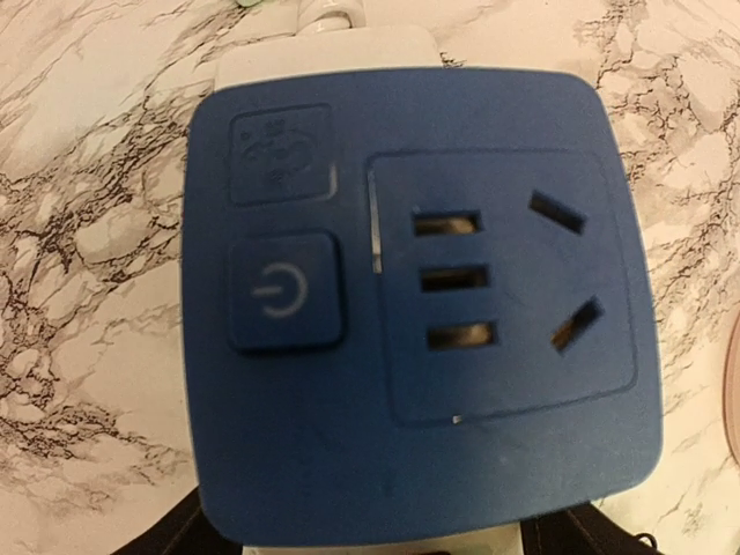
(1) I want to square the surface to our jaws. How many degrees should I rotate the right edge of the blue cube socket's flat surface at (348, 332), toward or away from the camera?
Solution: turn it toward the camera by 2°
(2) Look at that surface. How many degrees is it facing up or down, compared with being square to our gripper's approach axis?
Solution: up by 31°
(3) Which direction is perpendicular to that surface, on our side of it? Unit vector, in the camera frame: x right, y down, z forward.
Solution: x=-0.01, y=-0.13, z=-0.99
